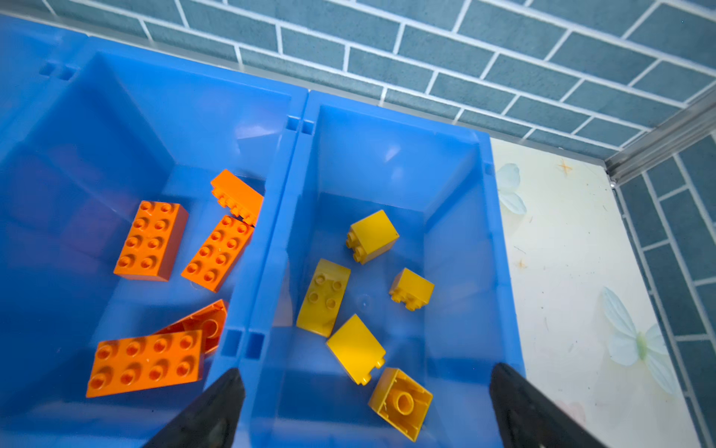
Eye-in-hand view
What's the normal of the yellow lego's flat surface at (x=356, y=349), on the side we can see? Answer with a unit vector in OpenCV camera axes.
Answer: [0.21, -0.47, -0.85]
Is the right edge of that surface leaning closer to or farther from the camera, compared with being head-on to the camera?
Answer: Farther from the camera.
